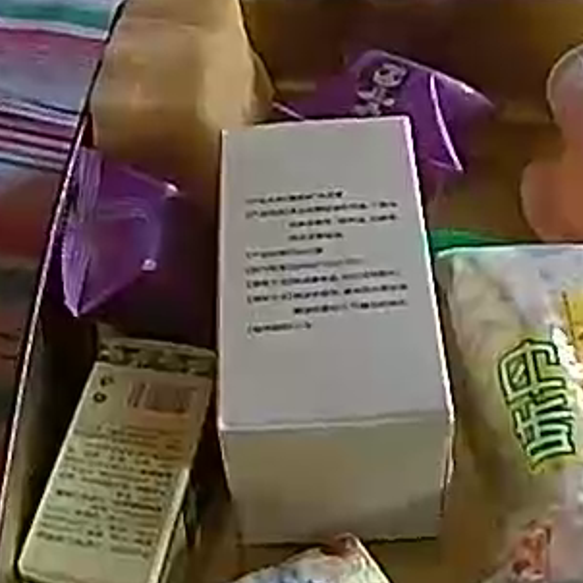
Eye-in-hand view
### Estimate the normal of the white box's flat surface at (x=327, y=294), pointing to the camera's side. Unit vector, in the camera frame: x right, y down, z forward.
(-0.07, -0.65, -0.76)

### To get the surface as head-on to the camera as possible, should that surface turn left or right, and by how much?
turn it right by 3°

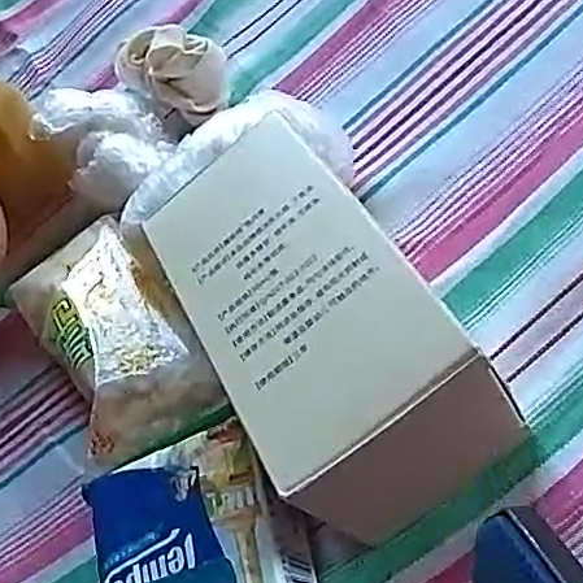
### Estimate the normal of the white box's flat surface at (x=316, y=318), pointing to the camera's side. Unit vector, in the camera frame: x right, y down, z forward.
(-0.48, -0.44, -0.76)

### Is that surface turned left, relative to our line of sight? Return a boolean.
true

